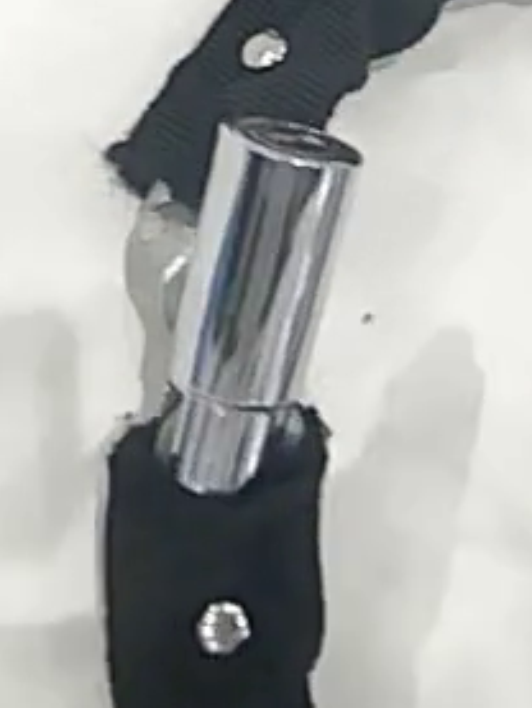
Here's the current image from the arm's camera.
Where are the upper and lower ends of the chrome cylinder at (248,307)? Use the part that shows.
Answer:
(290,122) and (205,494)
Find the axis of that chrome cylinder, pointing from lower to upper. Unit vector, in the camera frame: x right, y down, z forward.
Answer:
x=0.22, y=-0.93, z=-0.30
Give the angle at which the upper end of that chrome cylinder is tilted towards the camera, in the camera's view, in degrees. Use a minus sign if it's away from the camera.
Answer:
16
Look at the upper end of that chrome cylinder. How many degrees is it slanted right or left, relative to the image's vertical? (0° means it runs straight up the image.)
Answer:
13° right
